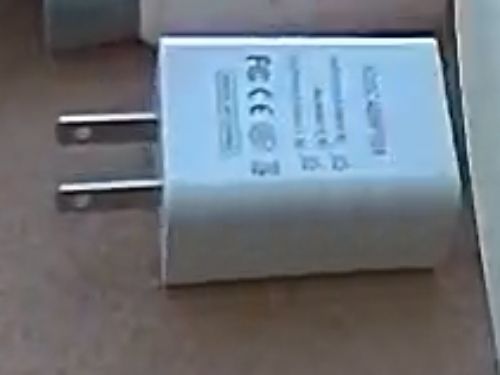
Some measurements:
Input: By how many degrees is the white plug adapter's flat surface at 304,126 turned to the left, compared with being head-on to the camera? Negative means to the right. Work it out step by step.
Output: Normal (right, down, forward): x=0.08, y=-0.56, z=-0.83
Result: -8
